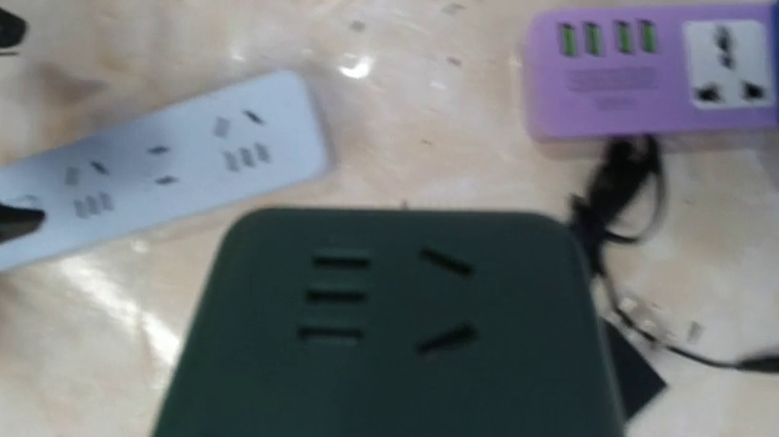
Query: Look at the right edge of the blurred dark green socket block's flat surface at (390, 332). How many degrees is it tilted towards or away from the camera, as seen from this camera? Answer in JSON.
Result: {"direction": "none", "degrees": 0}
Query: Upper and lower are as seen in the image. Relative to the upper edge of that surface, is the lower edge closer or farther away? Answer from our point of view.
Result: closer
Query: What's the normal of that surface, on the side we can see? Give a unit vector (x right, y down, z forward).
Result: [-0.01, -0.79, -0.61]
